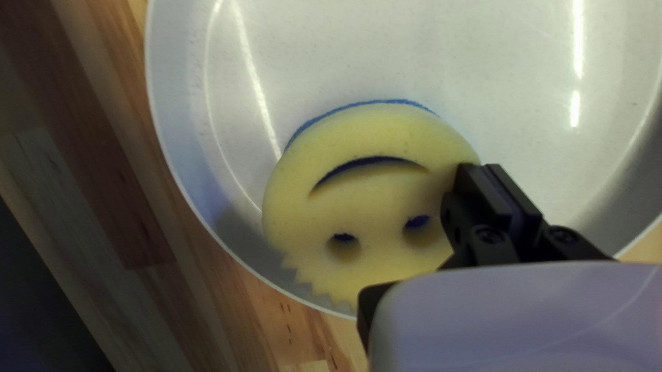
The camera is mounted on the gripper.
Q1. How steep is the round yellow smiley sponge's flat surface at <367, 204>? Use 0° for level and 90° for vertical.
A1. 3 degrees.

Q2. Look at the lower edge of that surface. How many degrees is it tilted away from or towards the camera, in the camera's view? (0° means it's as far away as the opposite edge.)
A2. 29 degrees away.

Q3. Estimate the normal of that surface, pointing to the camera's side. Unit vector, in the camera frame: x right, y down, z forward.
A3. x=-0.01, y=0.44, z=-0.90

